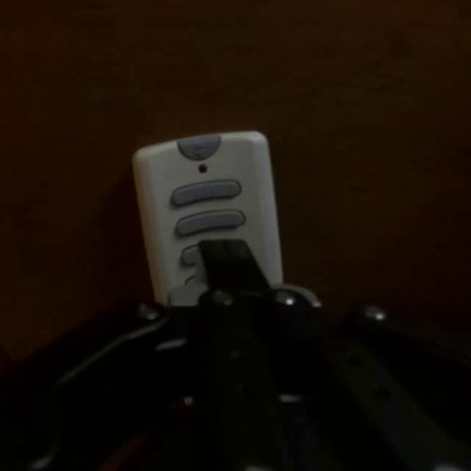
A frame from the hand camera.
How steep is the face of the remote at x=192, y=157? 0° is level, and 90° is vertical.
8 degrees
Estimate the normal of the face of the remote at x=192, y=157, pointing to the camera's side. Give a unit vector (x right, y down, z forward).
(0.17, 0.10, -0.98)
